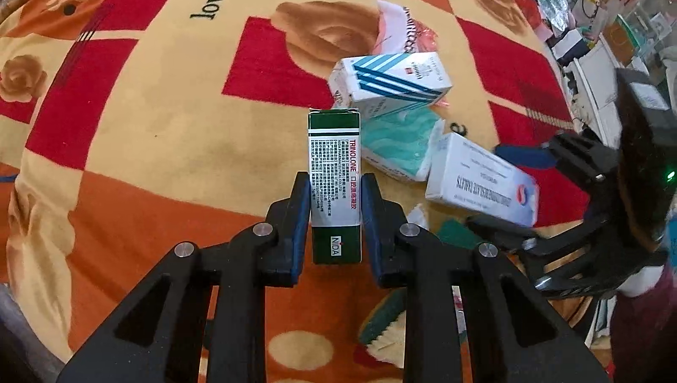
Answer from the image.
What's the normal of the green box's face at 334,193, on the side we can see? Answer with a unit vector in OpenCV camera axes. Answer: (0.05, 0.20, -0.98)
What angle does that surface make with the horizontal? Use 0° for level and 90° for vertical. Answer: 25°.
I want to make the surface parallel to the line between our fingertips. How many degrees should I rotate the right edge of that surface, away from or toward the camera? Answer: Turn it 1° toward the camera.
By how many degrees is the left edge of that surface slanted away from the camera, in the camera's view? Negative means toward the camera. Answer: -2
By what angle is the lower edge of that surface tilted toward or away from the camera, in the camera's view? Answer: 12° away.
